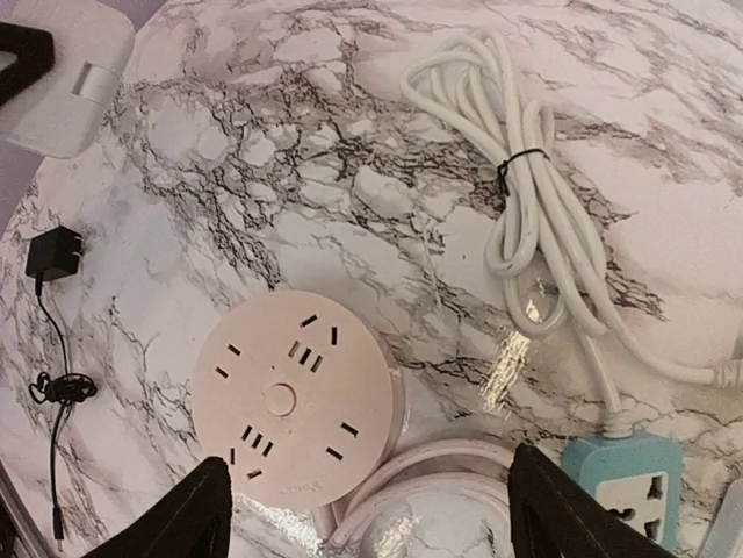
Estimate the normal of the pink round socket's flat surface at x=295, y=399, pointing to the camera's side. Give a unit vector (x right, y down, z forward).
x=-0.22, y=-0.27, z=-0.94
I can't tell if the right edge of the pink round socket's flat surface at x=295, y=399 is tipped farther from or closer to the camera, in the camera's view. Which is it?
Closer
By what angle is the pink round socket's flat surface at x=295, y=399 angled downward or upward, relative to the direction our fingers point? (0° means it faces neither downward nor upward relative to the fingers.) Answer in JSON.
{"direction": "up", "degrees": 43}
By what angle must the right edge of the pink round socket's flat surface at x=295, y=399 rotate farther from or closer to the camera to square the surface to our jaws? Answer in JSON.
{"turn": "farther", "degrees": 14}
